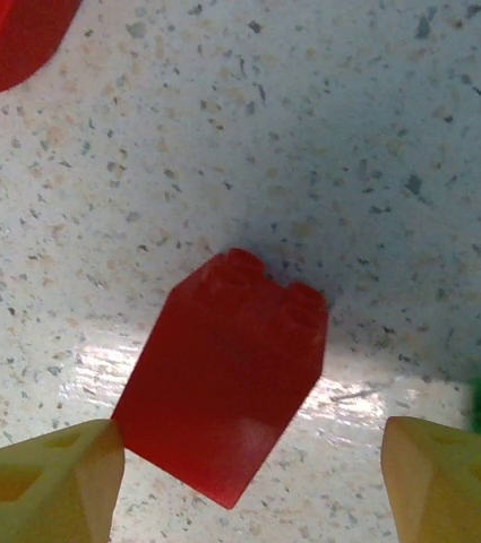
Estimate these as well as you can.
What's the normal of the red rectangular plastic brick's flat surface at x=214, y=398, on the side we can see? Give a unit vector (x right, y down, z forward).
x=-0.21, y=0.27, z=-0.94
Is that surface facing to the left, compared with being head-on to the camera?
yes
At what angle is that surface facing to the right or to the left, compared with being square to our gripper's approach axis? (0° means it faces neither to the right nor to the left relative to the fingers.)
11° left
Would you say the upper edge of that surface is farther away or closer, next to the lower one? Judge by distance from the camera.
closer
